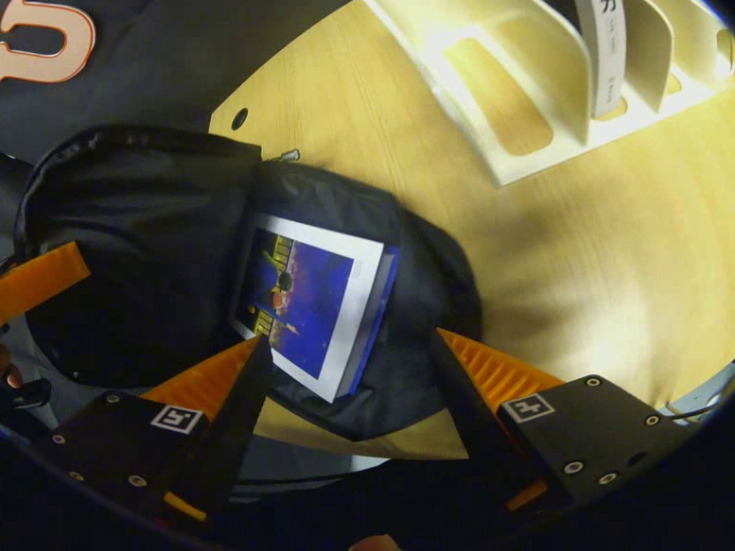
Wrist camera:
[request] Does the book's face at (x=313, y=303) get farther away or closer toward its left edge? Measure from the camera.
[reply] Farther away
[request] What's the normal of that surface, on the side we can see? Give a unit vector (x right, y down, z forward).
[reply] [-0.54, 0.03, -0.84]
